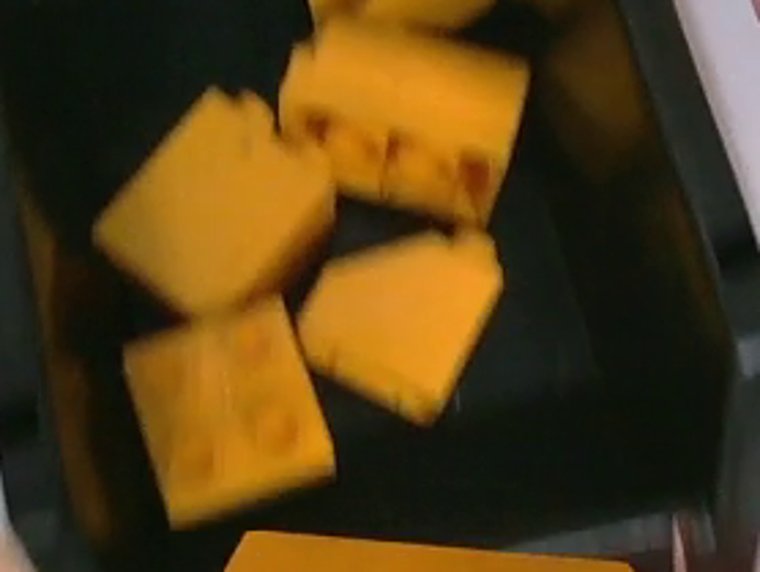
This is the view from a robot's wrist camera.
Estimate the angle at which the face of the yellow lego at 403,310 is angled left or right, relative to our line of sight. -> right by 4 degrees
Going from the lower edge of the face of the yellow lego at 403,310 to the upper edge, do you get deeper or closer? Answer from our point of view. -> deeper
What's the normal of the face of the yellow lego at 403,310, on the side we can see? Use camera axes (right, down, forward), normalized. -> [0.04, -0.20, -0.98]
